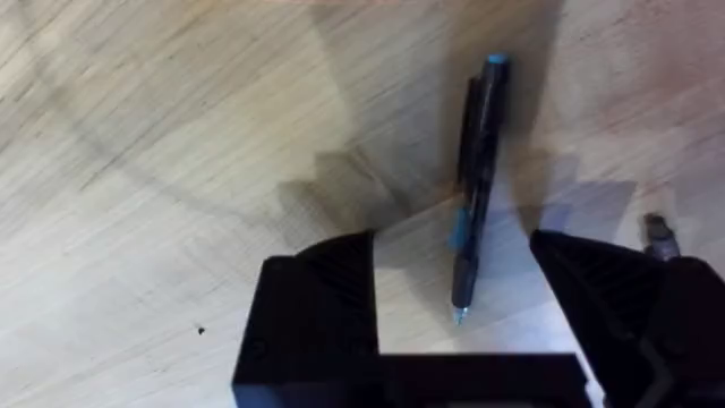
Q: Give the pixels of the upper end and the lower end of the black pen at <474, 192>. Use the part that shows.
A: <489, 54> and <460, 324>
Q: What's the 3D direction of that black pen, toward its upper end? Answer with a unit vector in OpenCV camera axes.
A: (-0.05, -0.85, -0.52)
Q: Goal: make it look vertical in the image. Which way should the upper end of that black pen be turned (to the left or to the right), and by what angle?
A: Turn it 6° left
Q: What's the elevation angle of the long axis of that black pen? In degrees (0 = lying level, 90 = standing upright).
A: 1°
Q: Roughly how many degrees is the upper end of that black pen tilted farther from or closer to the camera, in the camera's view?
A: 33° closer
